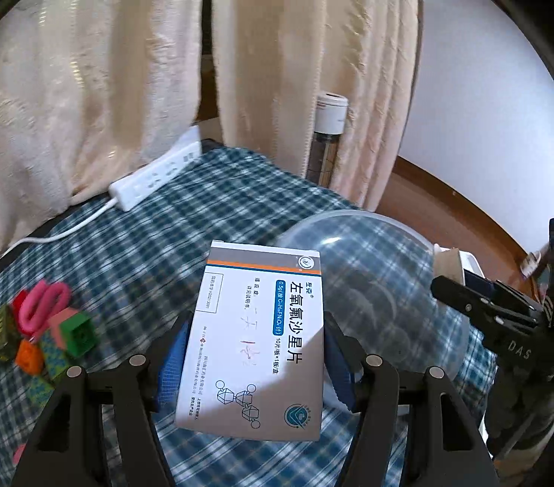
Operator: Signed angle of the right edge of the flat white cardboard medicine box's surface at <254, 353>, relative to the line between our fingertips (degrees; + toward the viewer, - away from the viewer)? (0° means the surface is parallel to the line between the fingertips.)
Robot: -1
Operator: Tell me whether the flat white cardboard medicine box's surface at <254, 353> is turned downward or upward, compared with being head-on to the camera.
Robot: Up.
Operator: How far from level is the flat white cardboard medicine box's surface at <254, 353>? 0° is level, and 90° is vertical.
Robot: 7 deg.
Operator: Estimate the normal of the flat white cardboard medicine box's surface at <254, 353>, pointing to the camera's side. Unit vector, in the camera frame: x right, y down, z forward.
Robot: [0.10, -0.60, -0.79]
